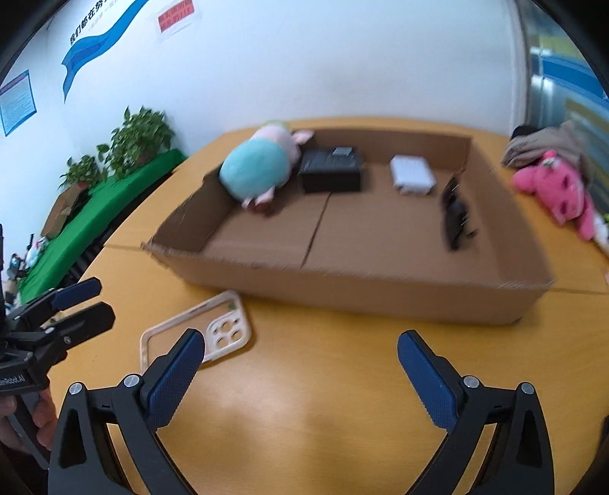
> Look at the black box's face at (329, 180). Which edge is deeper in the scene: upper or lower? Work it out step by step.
Normal (right, down, forward): [-0.11, 0.69, -0.72]
Result: The lower edge
